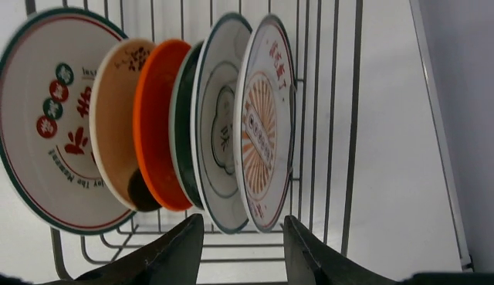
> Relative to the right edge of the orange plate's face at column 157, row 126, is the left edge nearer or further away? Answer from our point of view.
nearer
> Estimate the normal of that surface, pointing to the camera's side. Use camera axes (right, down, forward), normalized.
(0.94, 0.02, -0.33)
